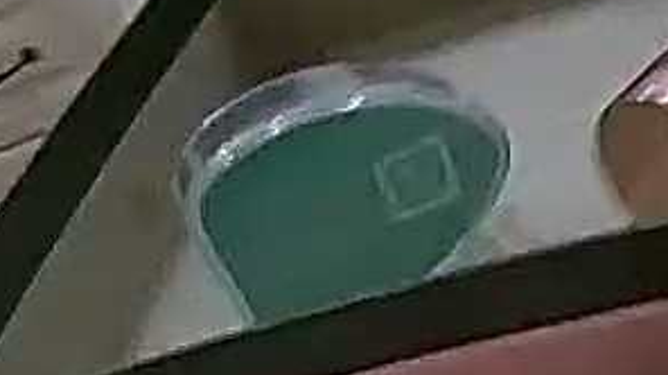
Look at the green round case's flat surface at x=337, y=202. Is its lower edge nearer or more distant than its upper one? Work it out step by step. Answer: Normal (right, down, forward): x=0.18, y=0.26, z=-0.95
Result: More distant
